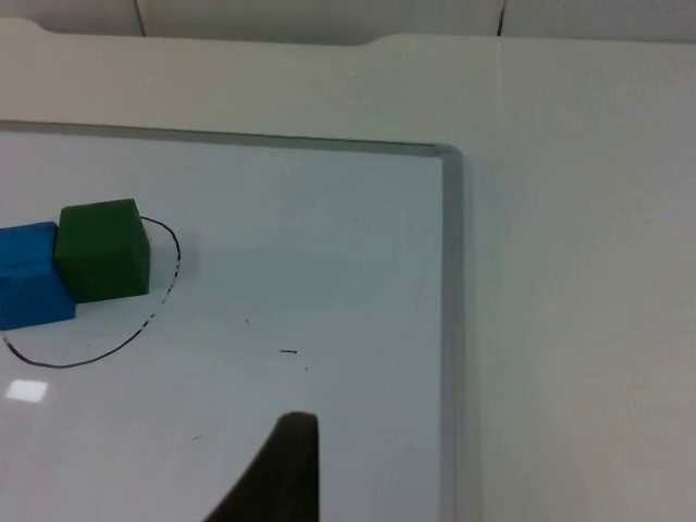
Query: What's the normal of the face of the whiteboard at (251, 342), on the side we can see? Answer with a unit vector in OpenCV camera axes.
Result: (-0.01, -0.67, -0.74)
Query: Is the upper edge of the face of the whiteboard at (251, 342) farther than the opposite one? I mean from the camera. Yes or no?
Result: yes
